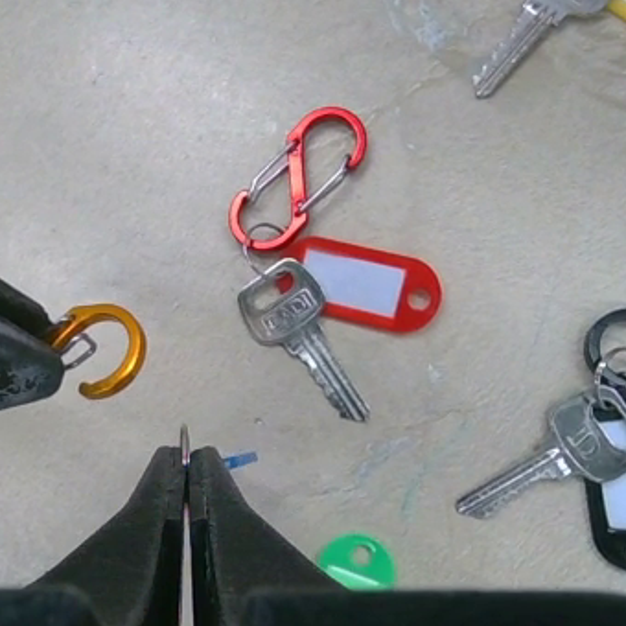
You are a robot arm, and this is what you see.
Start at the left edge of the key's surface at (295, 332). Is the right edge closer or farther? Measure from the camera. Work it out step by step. Normal (right, down, forward): x=-0.14, y=-0.01, z=-0.99
Result: closer
